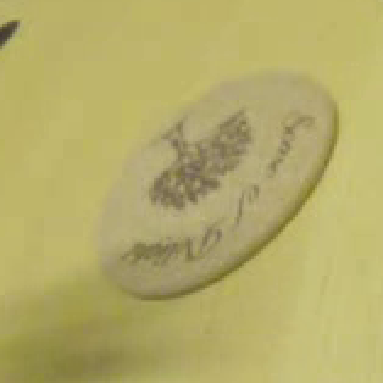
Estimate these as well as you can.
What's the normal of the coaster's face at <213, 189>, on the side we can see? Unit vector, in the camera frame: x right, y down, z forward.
[-0.59, -0.54, -0.60]
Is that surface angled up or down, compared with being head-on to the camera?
up
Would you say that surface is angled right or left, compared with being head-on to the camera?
left
